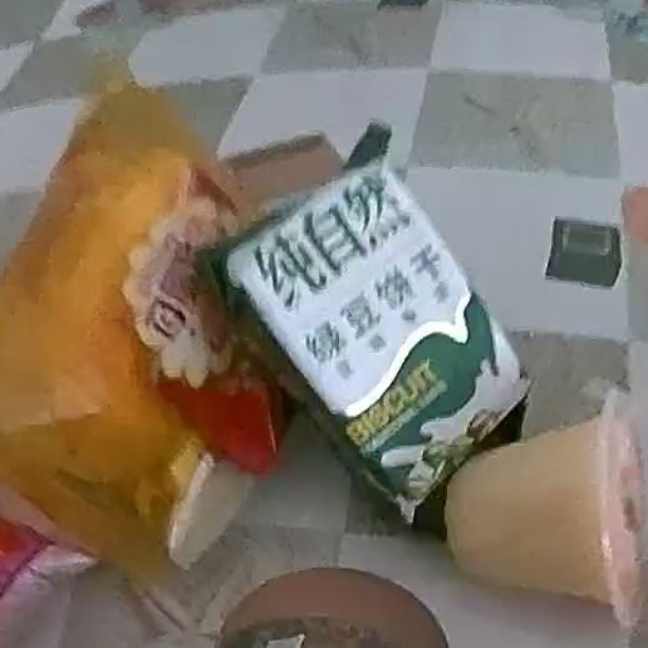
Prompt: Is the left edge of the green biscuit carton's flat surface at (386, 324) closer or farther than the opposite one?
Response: Closer.

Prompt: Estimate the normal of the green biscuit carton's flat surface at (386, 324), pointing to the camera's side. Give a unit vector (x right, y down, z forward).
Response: (0.30, -0.11, -0.95)

